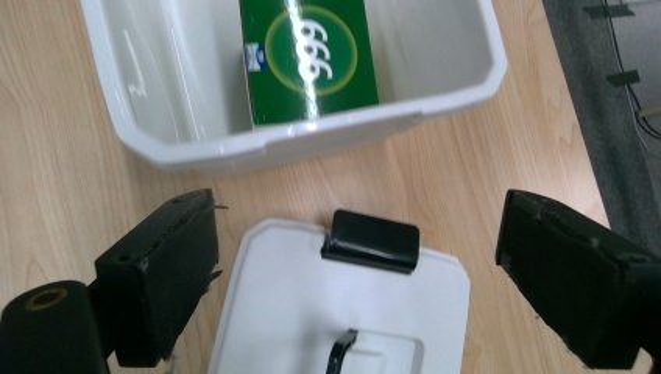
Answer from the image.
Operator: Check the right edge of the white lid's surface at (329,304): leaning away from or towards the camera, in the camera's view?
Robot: away
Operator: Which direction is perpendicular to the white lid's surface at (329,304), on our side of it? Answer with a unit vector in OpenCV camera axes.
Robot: (0.21, -0.11, -0.97)
